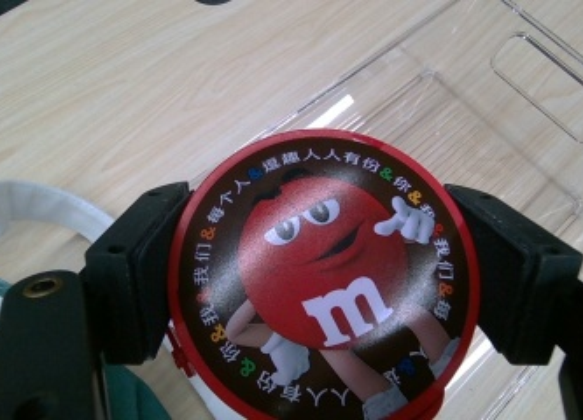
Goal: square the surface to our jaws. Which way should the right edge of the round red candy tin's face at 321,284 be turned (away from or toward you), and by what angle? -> 0 degrees
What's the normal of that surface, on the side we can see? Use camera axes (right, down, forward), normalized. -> [0.00, -0.22, -0.98]
